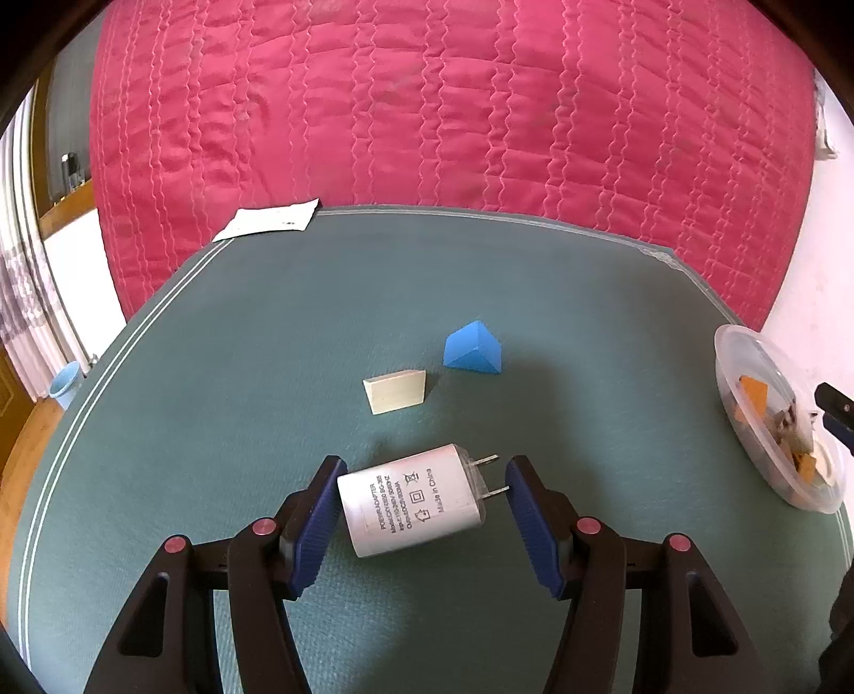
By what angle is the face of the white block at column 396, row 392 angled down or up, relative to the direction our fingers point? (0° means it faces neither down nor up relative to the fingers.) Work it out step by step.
Normal (right, down, forward): x=0.34, y=0.47, z=-0.81
Fingers: x=0.00, y=-0.18, z=0.98
Result: down by 19°

